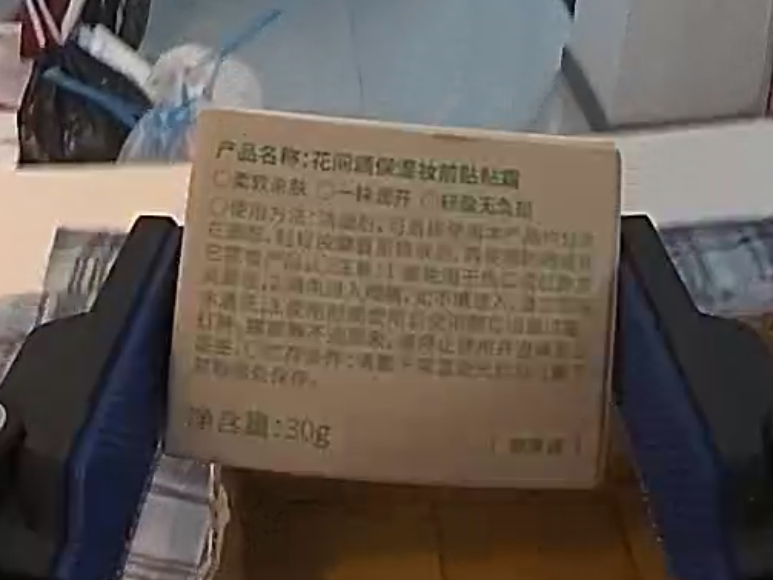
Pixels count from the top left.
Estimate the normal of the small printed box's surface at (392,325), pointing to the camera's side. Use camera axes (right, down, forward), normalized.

(0.04, -0.06, -1.00)

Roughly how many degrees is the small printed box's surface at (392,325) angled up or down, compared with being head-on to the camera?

2 deg up

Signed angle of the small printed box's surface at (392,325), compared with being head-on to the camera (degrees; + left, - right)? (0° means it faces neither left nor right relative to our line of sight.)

-3

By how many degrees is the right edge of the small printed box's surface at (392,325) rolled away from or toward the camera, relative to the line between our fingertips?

2 deg away from the camera

